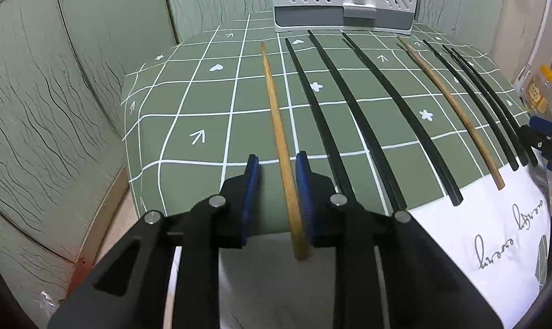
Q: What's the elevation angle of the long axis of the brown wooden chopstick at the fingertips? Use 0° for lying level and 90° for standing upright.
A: 0°
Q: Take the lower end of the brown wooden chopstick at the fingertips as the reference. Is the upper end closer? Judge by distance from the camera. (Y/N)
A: N
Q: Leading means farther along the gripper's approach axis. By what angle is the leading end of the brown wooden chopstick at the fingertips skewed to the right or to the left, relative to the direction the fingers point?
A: 8° to the left
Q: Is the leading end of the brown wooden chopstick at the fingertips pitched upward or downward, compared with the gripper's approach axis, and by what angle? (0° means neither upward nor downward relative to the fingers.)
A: 27° upward
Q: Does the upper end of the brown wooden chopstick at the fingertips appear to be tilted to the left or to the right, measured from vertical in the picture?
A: to the left
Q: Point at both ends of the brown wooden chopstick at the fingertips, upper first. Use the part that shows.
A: (262,42) and (302,259)
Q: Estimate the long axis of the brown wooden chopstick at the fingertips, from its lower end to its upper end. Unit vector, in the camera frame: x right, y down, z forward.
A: (-0.13, -0.83, 0.55)
